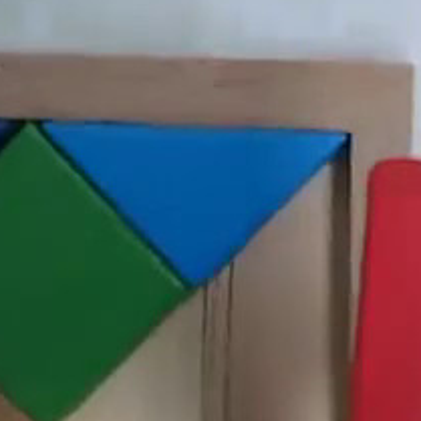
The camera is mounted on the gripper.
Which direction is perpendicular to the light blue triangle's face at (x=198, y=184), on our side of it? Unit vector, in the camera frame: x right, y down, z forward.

[-0.24, 0.09, -0.97]

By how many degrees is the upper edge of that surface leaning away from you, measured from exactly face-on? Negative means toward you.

-4

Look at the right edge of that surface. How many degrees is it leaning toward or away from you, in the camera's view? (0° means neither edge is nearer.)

14° toward

